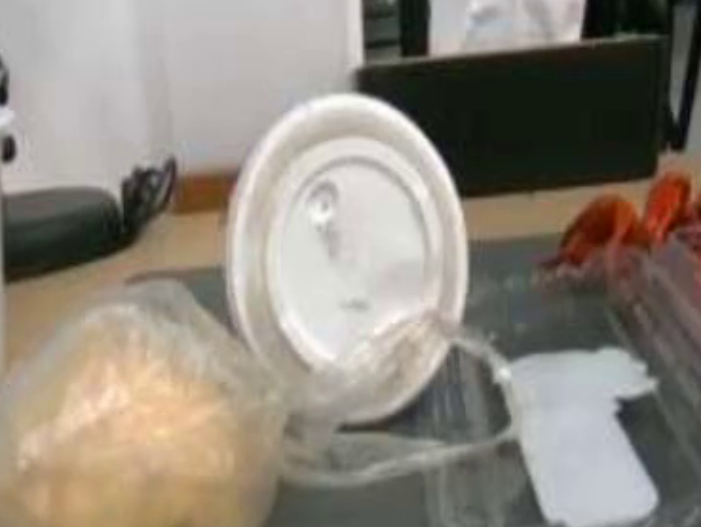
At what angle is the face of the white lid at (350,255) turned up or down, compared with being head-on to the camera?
7 deg up
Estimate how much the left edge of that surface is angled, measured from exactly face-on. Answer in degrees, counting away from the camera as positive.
-12
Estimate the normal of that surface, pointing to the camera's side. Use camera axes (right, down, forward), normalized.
[0.21, -0.12, -0.97]
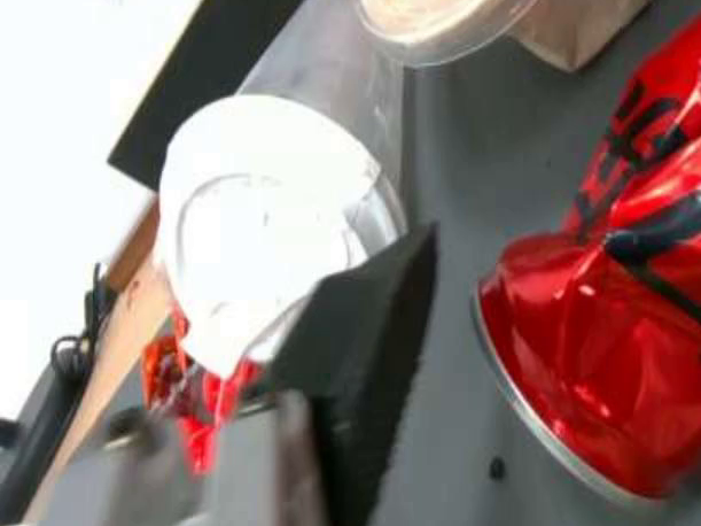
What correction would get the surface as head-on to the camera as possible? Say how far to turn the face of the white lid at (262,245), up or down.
turn it 37 deg up
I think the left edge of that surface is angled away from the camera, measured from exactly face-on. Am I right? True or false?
true
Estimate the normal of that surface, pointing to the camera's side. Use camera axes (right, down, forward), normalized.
[-0.23, 0.58, -0.78]
